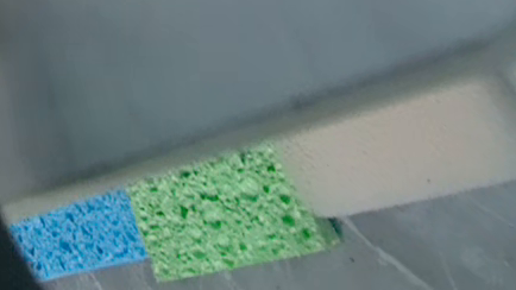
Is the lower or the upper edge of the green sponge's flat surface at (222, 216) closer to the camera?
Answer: The upper edge
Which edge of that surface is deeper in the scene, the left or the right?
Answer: The left edge
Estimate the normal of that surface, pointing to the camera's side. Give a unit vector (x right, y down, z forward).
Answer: [-0.44, 0.22, -0.87]
